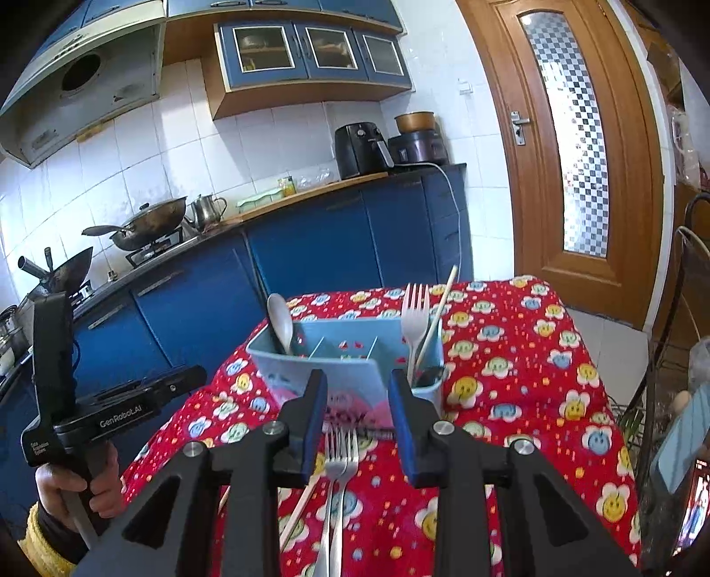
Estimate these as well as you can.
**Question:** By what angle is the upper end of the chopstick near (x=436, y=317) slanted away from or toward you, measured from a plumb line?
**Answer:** away from me by 8 degrees

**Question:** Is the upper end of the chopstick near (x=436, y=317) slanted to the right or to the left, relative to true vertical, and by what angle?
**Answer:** to the right by 25 degrees

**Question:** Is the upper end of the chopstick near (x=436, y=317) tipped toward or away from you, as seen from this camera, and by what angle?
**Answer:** toward me by 23 degrees

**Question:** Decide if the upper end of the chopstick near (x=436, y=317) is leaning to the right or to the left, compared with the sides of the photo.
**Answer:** to the right

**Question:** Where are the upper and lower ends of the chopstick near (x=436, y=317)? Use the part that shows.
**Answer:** (x=456, y=265) and (x=415, y=369)

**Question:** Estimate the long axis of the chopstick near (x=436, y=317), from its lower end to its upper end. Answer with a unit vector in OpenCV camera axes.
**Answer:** [0.23, -0.90, -0.36]

